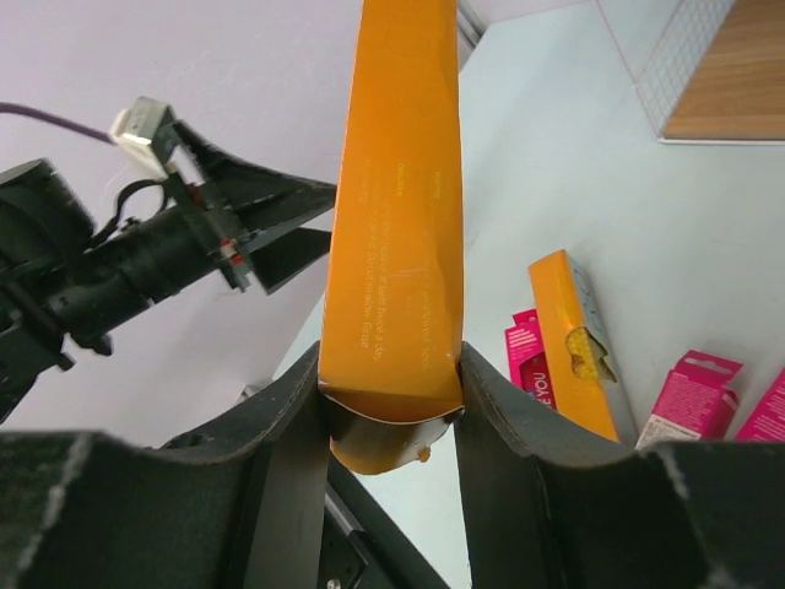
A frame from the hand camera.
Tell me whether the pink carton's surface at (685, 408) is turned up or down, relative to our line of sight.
up
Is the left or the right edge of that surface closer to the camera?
the right edge
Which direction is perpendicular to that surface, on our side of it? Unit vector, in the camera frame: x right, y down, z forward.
[-0.65, -0.45, -0.61]
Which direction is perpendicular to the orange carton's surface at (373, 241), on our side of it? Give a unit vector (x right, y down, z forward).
[0.09, -0.42, -0.90]
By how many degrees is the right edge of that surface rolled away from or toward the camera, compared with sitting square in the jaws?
7 degrees away from the camera
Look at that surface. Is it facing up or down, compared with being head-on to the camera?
up
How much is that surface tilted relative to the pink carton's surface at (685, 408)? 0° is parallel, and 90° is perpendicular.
47 degrees
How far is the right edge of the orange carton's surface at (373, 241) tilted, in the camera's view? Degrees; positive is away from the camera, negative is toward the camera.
4
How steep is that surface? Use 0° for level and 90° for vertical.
48 degrees
